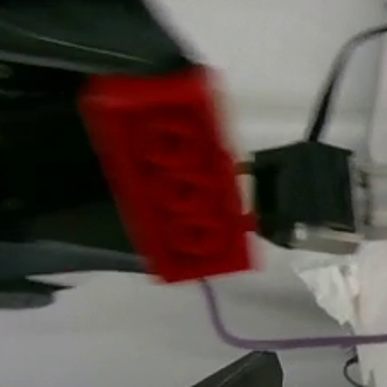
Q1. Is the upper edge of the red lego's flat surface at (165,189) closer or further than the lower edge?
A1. closer

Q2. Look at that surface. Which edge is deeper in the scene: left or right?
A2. the left edge

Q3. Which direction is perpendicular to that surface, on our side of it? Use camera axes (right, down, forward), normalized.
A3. [-0.17, 0.49, -0.86]

